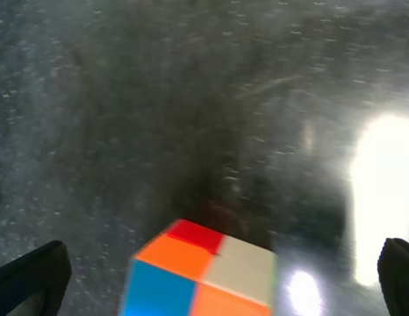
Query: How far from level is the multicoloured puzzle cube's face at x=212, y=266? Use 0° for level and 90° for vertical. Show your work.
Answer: Normal (right, down, forward): [0.24, -0.96, -0.17]
Up: [-0.25, 0.05, -0.97]
Result: 87°.
